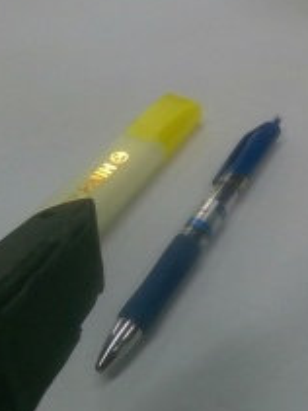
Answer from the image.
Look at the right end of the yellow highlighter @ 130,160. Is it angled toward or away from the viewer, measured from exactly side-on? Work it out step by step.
Ends: right 193,99; left 64,224
Axis, left to right (right, down, forward): [0.54, -0.64, 0.54]
Result: Away

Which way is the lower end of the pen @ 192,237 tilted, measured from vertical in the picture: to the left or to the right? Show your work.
Ends: lower 101,372; upper 275,115
Result: Left

